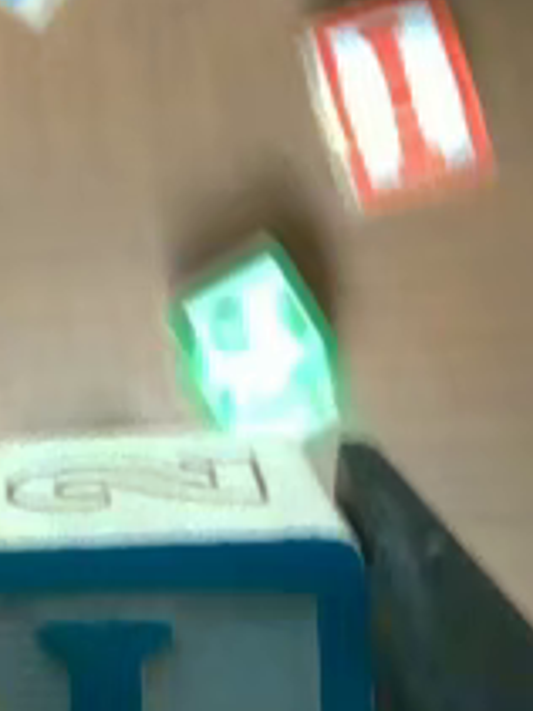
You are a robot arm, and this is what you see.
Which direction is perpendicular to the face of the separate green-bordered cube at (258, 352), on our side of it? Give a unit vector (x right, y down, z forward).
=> [0.06, 0.26, -0.96]
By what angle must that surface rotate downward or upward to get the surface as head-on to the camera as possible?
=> turn it 15° up
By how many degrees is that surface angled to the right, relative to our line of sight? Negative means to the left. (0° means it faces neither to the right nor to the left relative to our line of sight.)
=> 3
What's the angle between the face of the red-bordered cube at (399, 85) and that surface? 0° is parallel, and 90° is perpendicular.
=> 6°
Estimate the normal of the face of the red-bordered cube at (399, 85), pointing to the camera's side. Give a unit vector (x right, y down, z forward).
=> [0.03, 0.16, -0.99]
